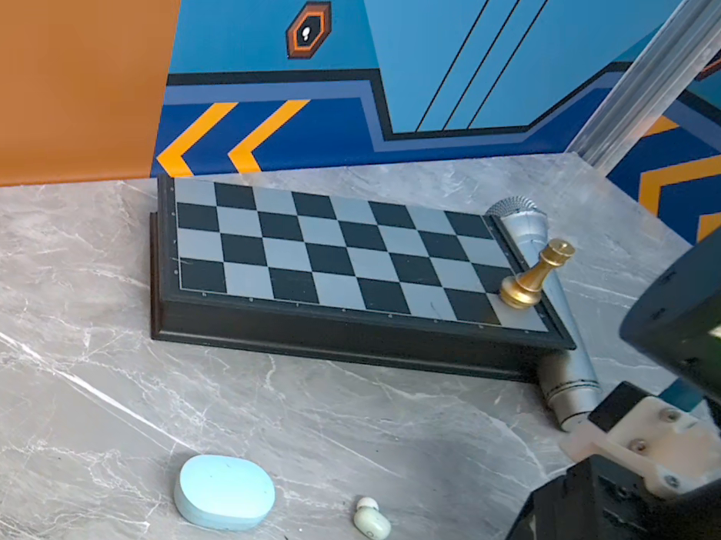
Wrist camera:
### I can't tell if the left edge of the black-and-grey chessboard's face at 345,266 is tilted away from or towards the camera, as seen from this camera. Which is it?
towards

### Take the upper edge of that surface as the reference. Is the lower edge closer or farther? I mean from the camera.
closer

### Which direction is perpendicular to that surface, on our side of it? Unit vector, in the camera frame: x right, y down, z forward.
[0.41, -0.75, -0.52]

